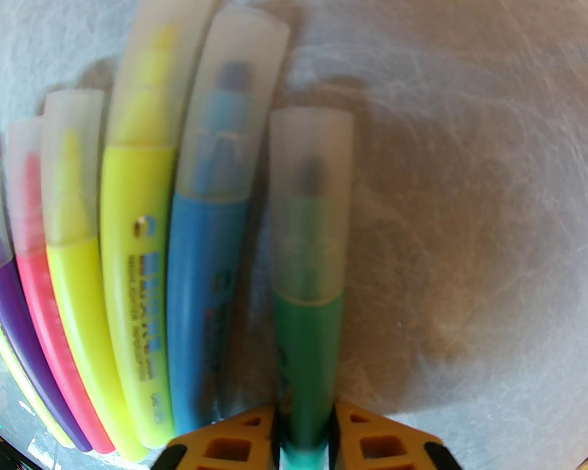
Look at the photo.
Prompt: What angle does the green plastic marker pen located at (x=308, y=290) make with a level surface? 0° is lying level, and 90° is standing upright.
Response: 3 degrees

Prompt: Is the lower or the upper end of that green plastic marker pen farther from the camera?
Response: the lower end

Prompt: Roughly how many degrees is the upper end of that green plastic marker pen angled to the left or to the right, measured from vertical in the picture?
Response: 2 degrees to the right

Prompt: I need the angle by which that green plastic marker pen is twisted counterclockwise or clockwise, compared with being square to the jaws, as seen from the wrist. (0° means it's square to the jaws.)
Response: 1 degree clockwise

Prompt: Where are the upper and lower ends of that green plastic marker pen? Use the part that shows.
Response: (x=313, y=107) and (x=300, y=469)

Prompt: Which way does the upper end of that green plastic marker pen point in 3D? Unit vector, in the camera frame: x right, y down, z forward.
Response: x=0.01, y=-0.97, z=-0.26

